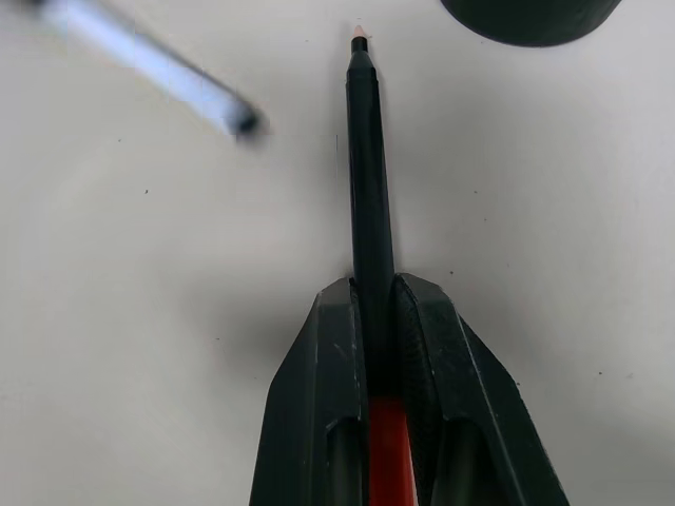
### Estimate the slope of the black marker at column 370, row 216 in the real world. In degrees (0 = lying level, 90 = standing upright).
1°

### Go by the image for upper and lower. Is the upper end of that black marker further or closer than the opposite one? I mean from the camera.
Further

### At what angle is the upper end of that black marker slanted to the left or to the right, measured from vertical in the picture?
To the left by 3°

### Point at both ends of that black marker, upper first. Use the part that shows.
column 359, row 26 and column 380, row 394

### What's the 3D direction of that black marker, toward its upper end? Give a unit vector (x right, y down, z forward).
(-0.03, -0.96, 0.28)

